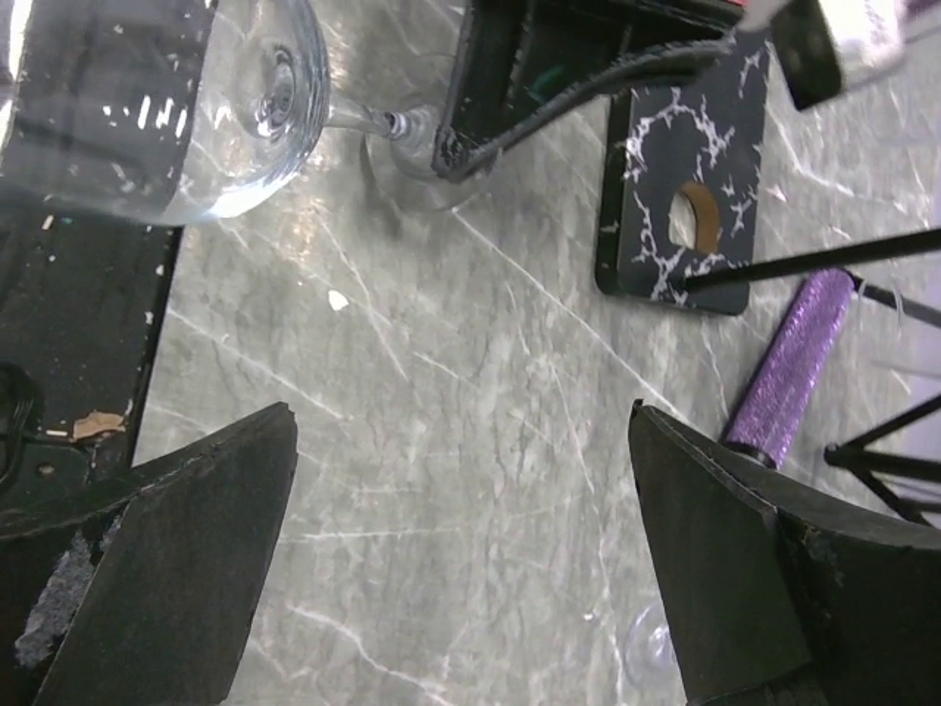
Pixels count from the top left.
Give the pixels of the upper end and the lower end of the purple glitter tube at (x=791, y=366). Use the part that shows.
(x=837, y=269) and (x=747, y=457)

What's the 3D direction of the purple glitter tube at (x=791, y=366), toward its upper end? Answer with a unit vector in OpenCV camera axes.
x=0.57, y=-0.74, z=0.35

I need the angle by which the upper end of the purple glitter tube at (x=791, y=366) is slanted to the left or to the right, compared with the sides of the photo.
right by 26 deg

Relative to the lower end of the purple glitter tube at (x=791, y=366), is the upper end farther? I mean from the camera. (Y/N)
Y

